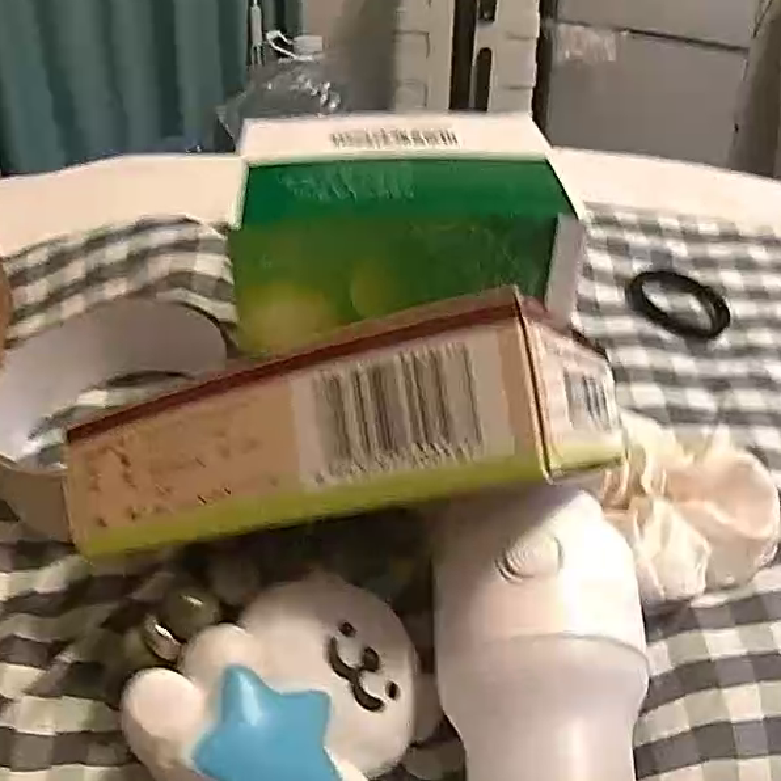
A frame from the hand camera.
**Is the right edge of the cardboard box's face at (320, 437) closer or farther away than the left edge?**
closer

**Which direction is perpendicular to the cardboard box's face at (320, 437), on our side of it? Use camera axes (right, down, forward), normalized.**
x=-0.42, y=-0.08, z=-0.91

